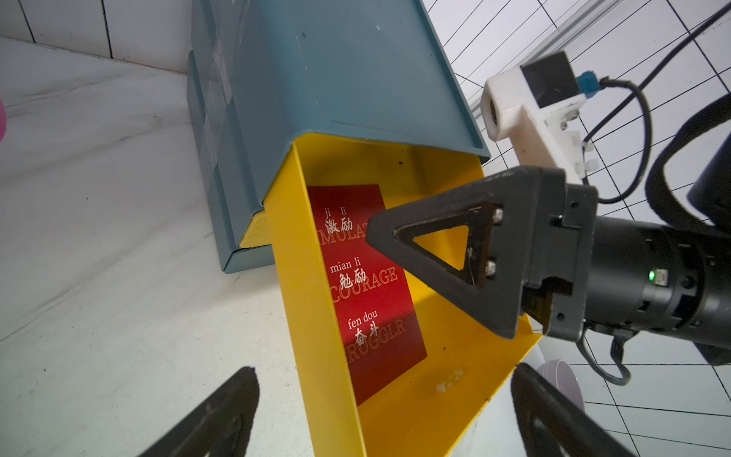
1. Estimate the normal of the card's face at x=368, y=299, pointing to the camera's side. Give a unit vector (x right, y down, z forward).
[0.62, -0.26, -0.74]
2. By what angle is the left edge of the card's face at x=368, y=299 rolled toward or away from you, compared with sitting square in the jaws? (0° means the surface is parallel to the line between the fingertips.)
Toward by 40°.
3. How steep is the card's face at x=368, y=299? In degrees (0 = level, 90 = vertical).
7°.
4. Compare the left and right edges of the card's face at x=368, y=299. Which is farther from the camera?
Right.
